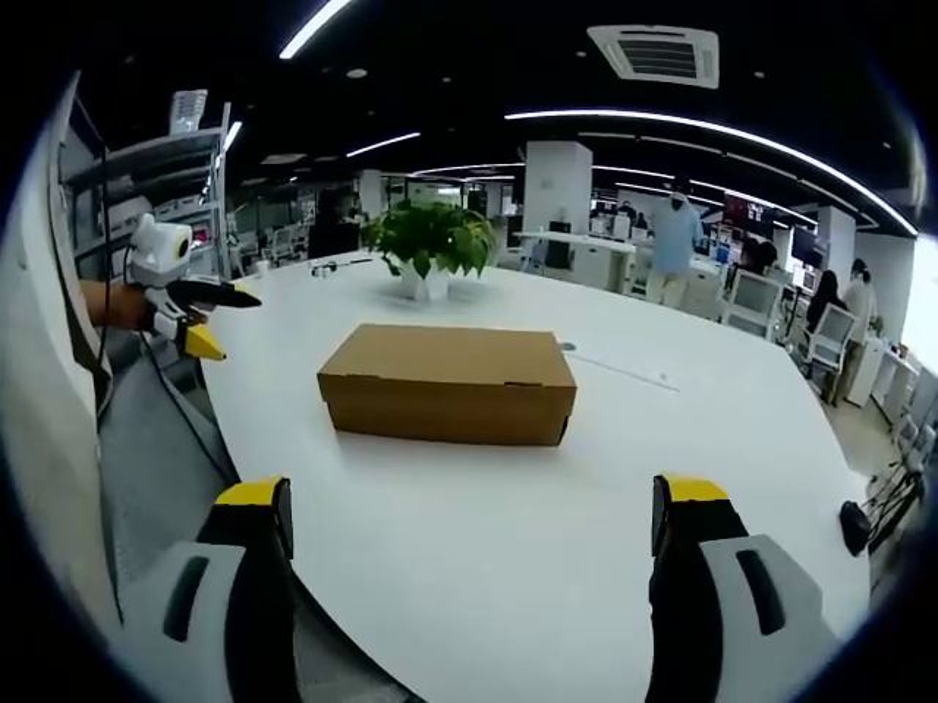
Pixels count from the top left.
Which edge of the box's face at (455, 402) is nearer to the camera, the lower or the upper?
upper
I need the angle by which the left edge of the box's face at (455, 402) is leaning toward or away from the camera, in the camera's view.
7 deg away
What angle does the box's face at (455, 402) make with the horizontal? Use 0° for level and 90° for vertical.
88 deg
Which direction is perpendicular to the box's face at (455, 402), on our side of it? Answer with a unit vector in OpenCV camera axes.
x=-0.06, y=0.48, z=-0.87
